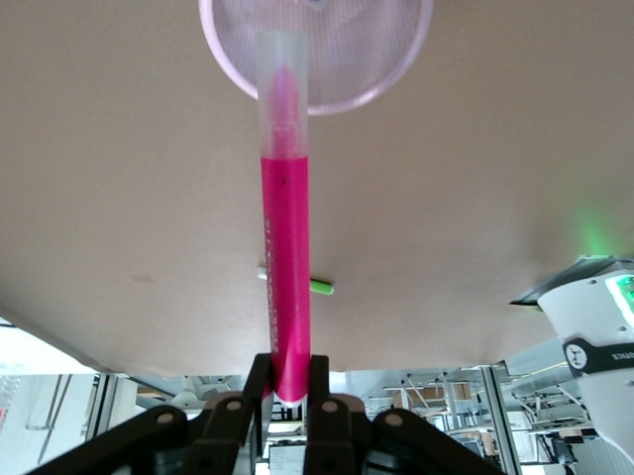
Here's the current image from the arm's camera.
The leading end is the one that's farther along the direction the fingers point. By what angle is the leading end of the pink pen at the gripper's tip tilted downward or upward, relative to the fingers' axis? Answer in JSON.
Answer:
{"direction": "down", "degrees": 75}
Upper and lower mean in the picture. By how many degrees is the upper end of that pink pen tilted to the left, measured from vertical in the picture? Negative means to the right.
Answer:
2
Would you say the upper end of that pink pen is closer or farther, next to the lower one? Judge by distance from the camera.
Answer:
closer
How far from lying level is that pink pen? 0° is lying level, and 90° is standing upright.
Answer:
37 deg
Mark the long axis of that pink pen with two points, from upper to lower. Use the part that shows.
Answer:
<282, 32> and <292, 406>
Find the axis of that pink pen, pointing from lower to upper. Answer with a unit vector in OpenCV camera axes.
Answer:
[0.00, -0.93, -0.37]
